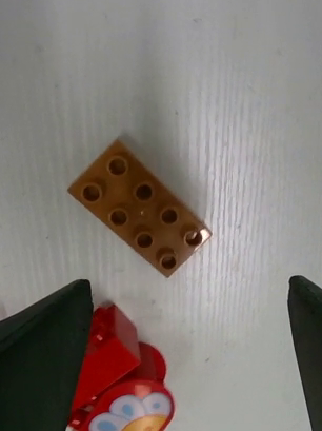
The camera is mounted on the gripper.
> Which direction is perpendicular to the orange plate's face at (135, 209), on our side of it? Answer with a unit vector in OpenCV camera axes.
[0.17, 0.23, -0.96]
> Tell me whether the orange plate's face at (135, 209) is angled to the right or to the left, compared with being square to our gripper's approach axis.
to the right
